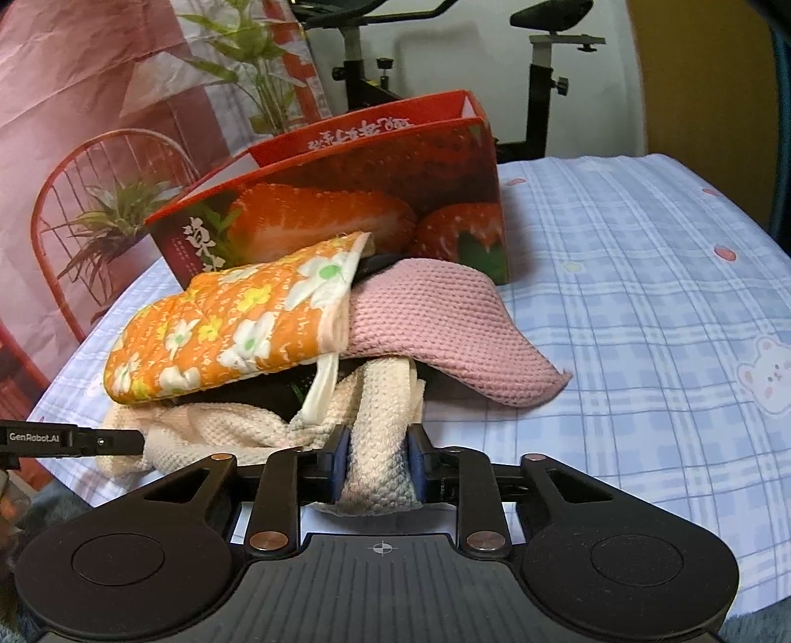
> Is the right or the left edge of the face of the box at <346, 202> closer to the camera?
Right.
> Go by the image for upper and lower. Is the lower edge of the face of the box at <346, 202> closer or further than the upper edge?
Further.
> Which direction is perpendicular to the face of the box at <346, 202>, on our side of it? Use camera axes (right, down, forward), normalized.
[-0.15, 0.65, -0.74]
